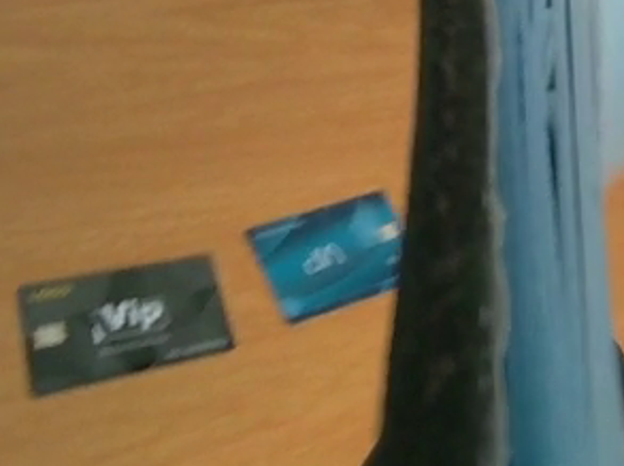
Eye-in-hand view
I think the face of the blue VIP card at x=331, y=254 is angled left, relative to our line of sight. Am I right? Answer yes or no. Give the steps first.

Normal (right, down, forward): [0.23, -0.52, -0.82]
Result: no

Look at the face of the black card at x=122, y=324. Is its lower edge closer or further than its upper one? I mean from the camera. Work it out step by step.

Normal (right, down, forward): [0.23, -0.52, -0.82]
Result: closer

